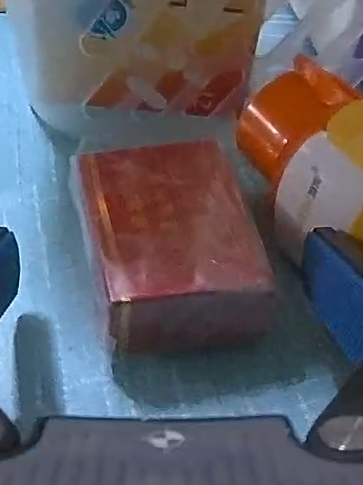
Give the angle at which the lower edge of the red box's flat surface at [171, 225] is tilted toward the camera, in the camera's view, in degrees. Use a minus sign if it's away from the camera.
36
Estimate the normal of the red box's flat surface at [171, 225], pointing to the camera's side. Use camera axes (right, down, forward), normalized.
(0.04, -0.57, -0.82)
